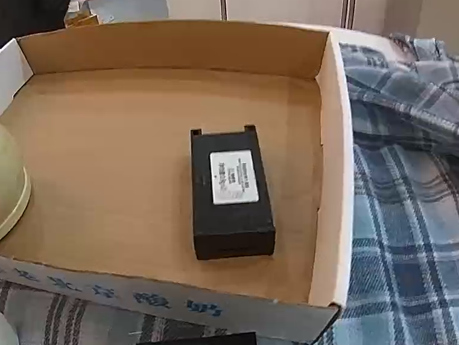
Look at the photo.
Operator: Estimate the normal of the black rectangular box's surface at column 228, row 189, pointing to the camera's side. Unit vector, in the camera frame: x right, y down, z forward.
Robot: (-0.03, -0.70, -0.72)
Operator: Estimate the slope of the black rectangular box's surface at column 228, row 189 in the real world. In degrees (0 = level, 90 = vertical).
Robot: 1°
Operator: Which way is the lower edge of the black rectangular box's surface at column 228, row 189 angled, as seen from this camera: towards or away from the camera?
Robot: towards the camera
